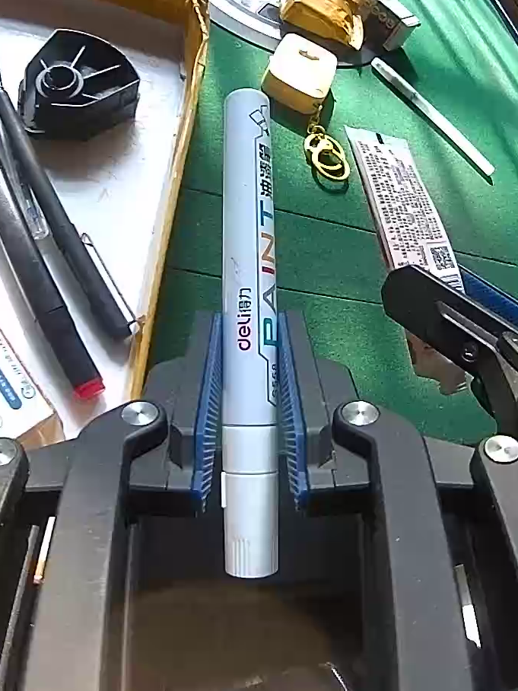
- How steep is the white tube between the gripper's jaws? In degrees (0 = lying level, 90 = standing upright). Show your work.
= Ends: upper x=247, y=89; lower x=250, y=577
Axis, lower to upper (right, down, forward): x=-0.01, y=-0.99, z=0.15
Up: x=0.38, y=-0.28, z=-0.88
Result: 8 deg
